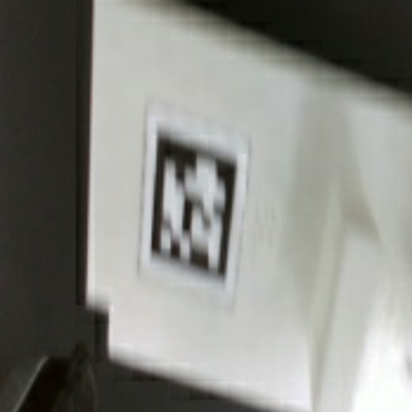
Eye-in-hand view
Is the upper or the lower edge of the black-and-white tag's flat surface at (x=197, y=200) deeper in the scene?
the lower edge
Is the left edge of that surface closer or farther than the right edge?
farther
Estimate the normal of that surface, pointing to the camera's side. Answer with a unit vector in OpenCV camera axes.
(-0.16, 0.38, -0.91)
